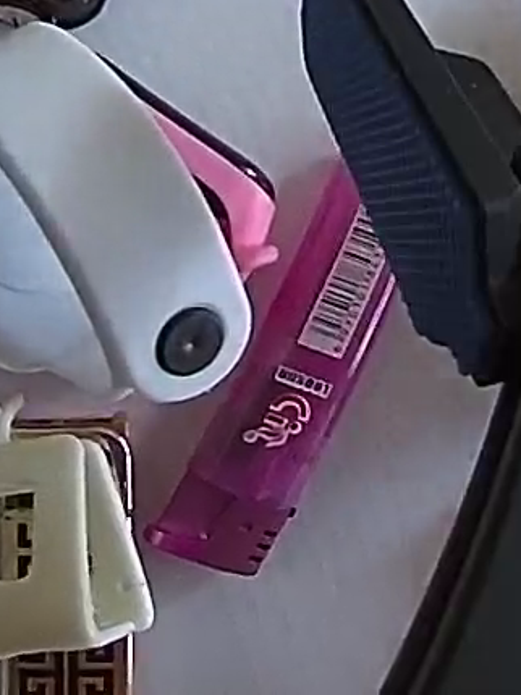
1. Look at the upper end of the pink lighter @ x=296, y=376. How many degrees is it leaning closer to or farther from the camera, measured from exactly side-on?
1 degree farther.
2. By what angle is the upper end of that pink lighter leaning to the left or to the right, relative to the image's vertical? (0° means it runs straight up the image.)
24 degrees right.
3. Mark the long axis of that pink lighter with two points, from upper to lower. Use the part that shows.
x=375, y=176 and x=202, y=568
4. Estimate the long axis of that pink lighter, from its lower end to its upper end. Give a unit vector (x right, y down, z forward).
[0.36, -0.93, 0.03]
